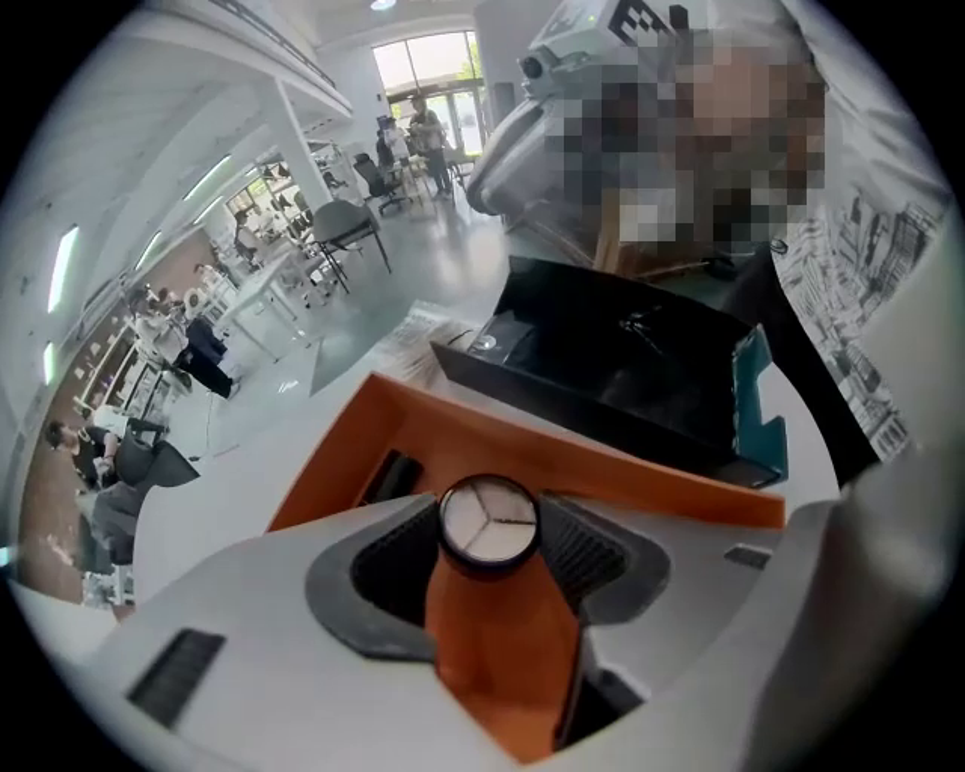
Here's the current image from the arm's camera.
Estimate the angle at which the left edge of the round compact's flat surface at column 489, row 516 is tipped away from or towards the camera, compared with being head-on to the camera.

5° towards

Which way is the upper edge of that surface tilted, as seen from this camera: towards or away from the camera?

away

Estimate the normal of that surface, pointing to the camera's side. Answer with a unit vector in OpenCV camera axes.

(0.06, -0.86, -0.51)

